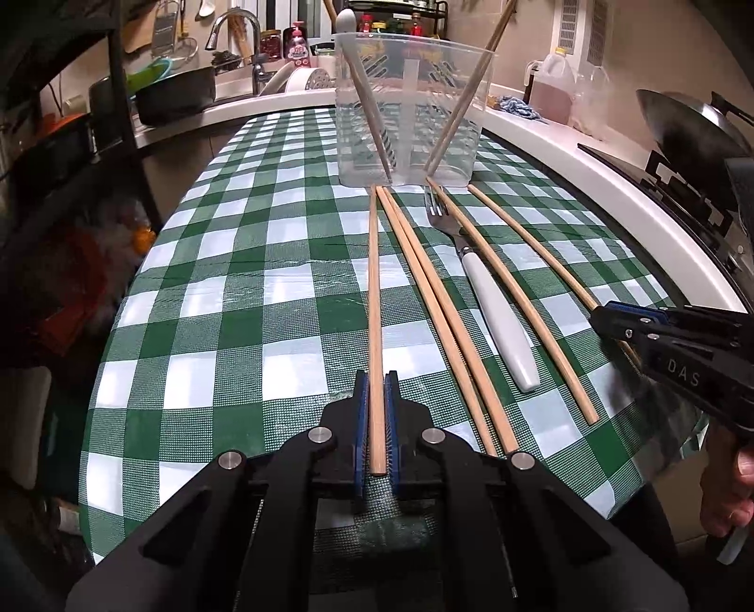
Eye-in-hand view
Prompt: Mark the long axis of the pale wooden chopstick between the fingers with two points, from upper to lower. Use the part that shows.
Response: (372, 186) and (378, 475)

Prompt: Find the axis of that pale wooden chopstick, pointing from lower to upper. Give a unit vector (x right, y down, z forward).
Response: x=-0.02, y=-0.72, z=0.70

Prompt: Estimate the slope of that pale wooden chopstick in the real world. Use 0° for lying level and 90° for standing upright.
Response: 2 degrees

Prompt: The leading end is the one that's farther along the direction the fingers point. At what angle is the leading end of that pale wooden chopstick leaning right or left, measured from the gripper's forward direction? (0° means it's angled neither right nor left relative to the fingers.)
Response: Left by 1 degree

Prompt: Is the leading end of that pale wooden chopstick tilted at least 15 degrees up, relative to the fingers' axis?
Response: Yes

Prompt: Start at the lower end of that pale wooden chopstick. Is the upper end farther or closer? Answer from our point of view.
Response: Farther

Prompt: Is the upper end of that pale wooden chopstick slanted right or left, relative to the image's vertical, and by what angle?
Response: Left by 1 degree

